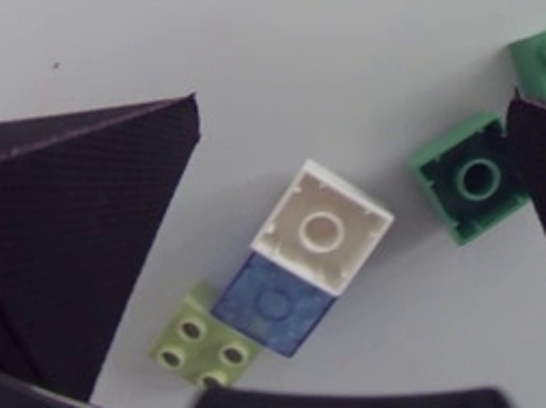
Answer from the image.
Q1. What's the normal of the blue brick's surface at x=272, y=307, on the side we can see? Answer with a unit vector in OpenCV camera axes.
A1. (-0.14, 0.23, -0.96)

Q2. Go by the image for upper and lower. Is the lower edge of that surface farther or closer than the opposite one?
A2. farther

